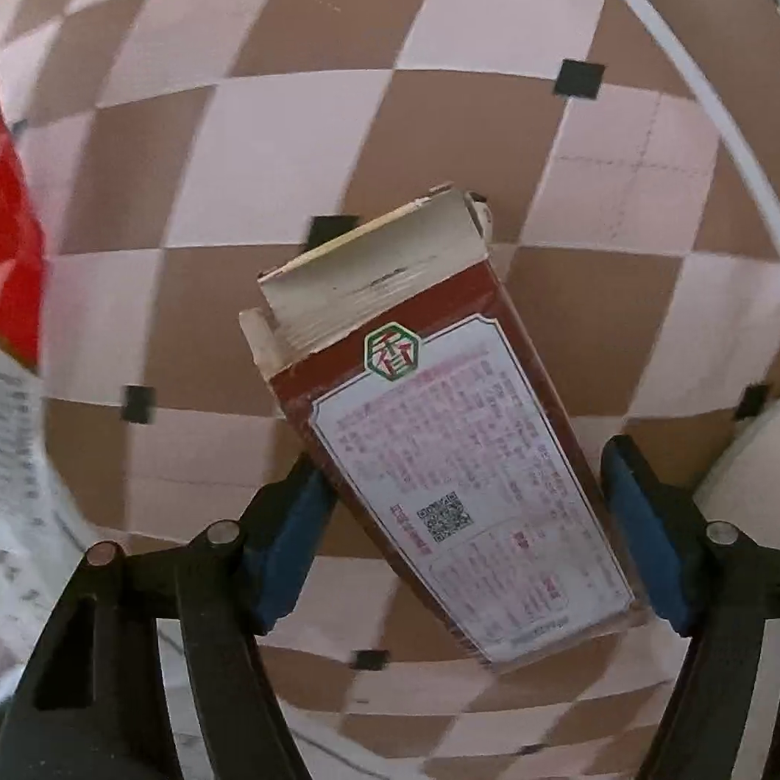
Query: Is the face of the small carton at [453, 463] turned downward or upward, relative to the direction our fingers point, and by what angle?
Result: upward by 7 deg
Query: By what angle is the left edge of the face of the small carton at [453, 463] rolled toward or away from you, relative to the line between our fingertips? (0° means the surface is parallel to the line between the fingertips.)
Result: toward me by 7 deg
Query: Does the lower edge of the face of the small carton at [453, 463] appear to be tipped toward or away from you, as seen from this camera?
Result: away from me
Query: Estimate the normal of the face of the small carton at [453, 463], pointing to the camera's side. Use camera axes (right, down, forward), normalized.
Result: (-0.05, 0.29, -0.96)
